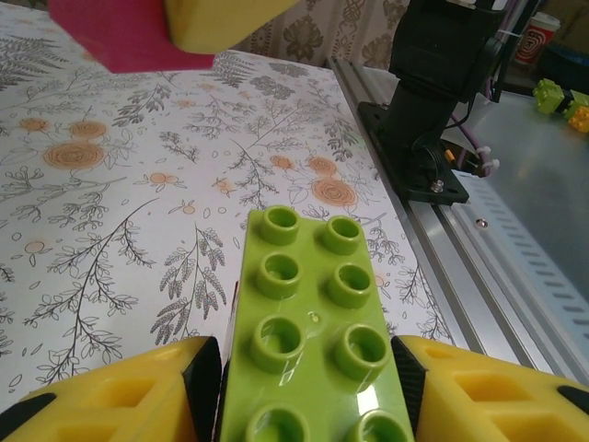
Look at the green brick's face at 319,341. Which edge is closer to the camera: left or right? Left
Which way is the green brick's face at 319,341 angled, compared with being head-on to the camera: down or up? Up
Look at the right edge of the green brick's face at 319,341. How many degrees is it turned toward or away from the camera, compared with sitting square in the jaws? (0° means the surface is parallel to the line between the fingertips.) Away by 15 deg
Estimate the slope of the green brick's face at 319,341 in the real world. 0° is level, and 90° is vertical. 3 deg
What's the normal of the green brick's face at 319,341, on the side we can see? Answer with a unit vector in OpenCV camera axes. [0.23, -0.72, -0.66]
